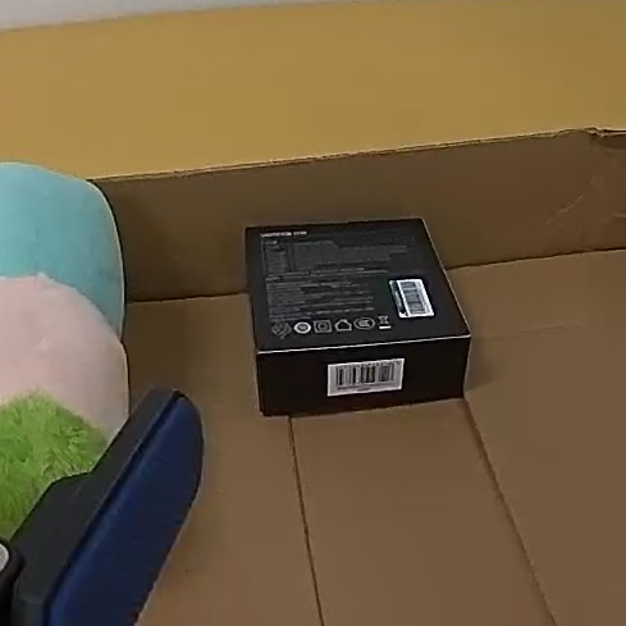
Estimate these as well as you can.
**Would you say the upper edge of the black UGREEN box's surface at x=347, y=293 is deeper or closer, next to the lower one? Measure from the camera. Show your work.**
Normal (right, down, forward): (0.01, -0.75, -0.66)
Result: Deeper.

